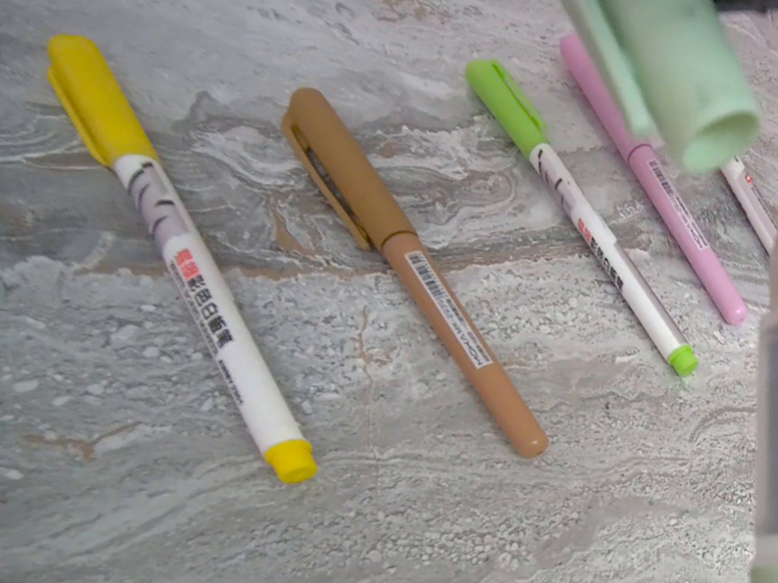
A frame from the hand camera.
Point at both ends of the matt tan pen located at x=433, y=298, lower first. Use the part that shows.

x=540, y=453 and x=290, y=92

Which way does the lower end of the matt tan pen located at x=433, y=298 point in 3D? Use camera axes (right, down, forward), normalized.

x=0.42, y=0.71, z=-0.56

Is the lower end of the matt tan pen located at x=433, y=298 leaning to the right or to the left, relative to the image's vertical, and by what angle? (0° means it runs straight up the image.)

Right by 35°.

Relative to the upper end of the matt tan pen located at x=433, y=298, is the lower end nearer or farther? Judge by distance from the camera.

Nearer.

